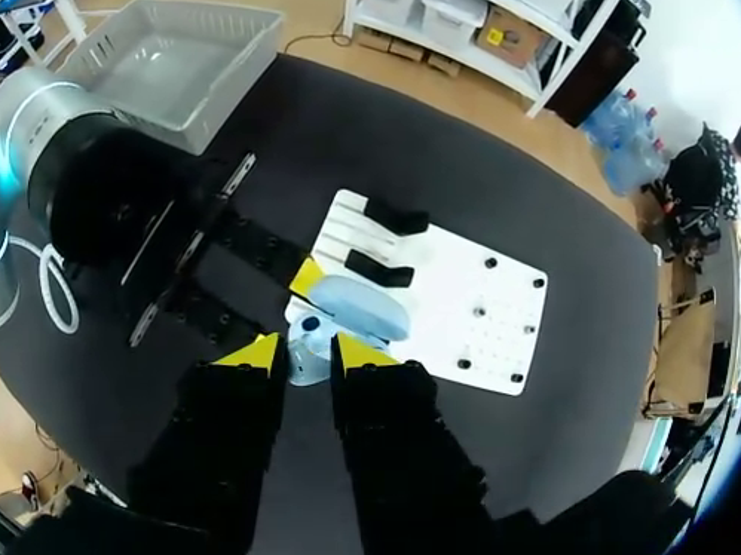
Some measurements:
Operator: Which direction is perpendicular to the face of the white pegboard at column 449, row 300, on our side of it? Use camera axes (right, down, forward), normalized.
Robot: [0.19, -0.19, -0.96]
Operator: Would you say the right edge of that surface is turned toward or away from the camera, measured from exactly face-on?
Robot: Away from the camera.
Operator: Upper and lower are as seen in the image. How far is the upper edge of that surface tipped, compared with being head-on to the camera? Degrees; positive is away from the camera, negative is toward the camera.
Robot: 8
